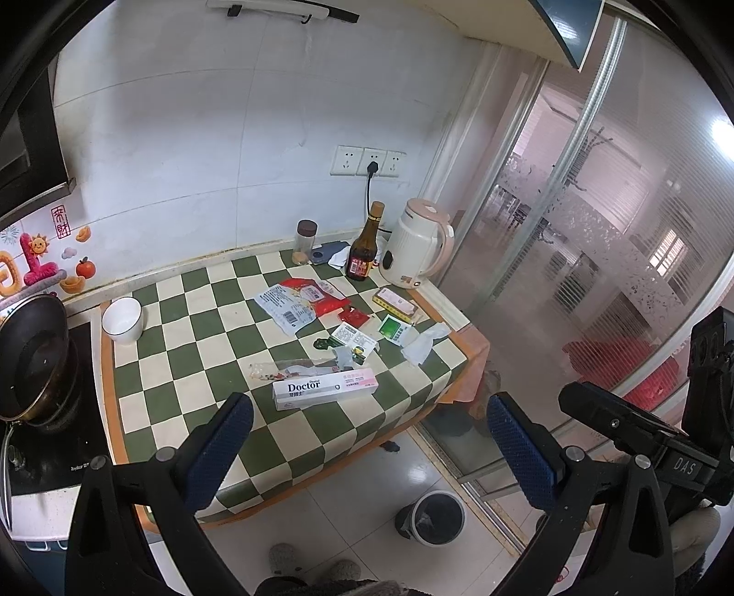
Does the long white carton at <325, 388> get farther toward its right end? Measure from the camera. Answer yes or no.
Yes.

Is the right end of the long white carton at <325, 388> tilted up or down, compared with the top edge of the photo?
Up.

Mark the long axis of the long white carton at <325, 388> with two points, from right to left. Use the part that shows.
<376, 378> and <273, 398>

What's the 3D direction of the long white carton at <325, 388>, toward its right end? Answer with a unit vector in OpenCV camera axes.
[0.89, -0.07, 0.44]

